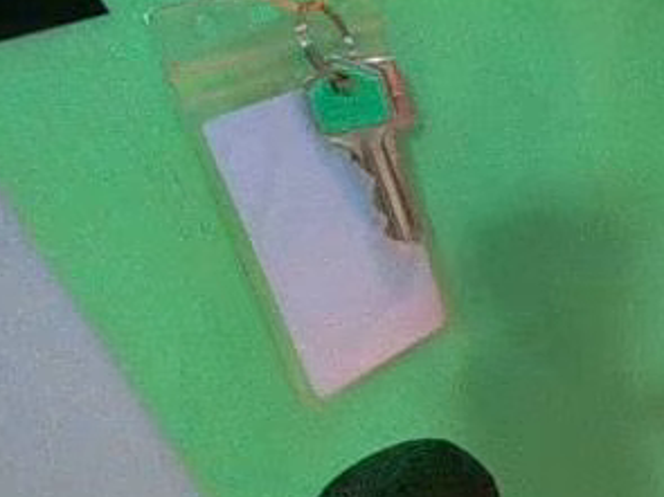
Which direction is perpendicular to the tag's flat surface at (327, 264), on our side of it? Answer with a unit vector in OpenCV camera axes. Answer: x=0.45, y=0.18, z=-0.88
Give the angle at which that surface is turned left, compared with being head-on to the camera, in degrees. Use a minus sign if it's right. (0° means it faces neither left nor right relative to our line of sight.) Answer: -27
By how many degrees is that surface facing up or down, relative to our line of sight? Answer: 12 deg down
